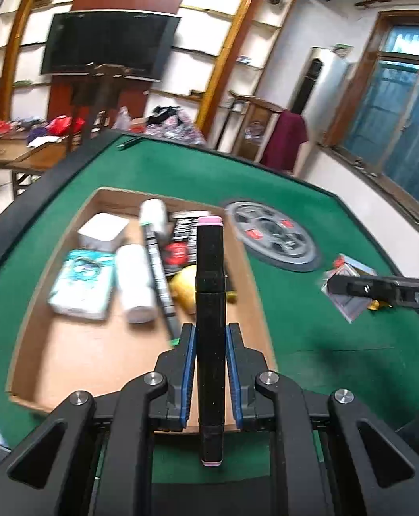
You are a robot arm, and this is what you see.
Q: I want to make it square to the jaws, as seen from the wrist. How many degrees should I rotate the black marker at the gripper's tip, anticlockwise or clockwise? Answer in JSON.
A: {"turn": "clockwise", "degrees": 1}
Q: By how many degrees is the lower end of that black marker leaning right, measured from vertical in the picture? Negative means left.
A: 0
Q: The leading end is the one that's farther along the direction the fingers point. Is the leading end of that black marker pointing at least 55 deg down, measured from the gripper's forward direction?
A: no
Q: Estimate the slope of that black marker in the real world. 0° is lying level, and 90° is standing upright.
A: 46 deg
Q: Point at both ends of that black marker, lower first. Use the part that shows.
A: (211, 467) and (210, 225)
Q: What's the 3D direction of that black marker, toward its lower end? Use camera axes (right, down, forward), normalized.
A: (0.01, 1.00, -0.03)
